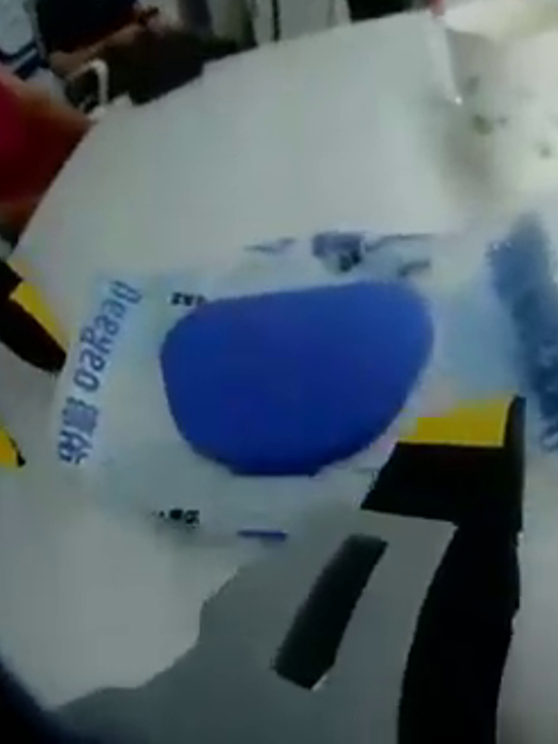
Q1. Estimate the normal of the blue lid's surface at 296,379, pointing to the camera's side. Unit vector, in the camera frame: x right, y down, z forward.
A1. x=-0.42, y=-0.56, z=-0.72

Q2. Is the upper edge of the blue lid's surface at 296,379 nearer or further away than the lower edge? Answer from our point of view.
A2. further away

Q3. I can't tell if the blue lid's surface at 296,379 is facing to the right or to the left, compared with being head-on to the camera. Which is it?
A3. left

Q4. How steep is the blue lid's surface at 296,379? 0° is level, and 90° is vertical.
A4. 1 deg

